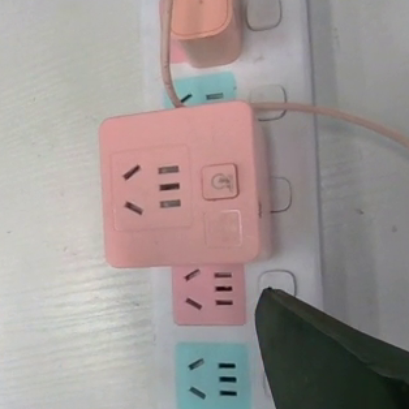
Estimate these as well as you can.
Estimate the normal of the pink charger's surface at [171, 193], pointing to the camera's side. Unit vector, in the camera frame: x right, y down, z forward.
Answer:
[-0.16, -0.06, -0.98]
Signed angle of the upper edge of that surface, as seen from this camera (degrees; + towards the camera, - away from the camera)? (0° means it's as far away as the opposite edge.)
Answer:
-5
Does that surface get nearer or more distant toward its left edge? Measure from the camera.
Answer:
More distant
